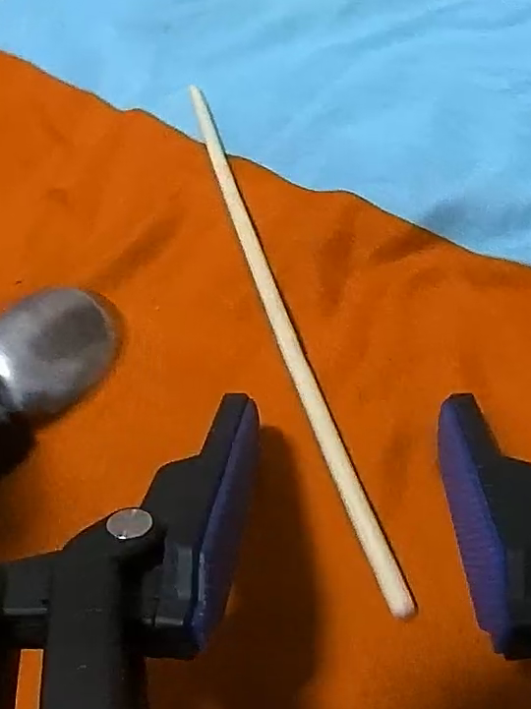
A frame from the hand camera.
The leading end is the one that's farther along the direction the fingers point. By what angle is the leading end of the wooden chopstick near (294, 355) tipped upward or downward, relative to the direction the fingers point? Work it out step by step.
Ends: upper (191, 85); lower (408, 618)
Axis, lower to upper (right, down, forward): [-0.29, -0.78, 0.56]
Fingers: [0.11, -0.41, 0.91]
Result: Upward by 32 degrees
